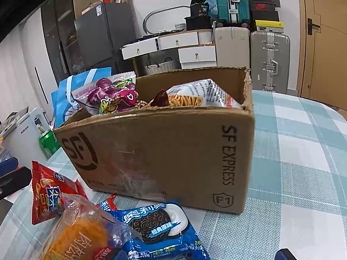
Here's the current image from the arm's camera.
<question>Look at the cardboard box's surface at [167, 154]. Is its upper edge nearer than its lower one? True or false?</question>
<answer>true</answer>
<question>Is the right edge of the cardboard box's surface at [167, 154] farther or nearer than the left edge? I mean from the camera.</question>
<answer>nearer</answer>
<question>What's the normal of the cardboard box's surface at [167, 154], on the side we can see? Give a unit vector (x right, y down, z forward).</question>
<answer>x=-0.36, y=0.50, z=-0.79</answer>
